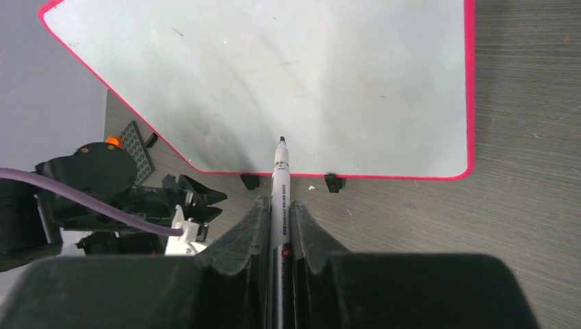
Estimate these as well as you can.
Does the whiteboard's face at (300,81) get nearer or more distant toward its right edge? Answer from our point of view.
nearer
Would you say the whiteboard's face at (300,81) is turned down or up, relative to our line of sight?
down
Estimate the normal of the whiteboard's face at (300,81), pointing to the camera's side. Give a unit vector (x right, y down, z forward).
x=-0.32, y=0.79, z=-0.52
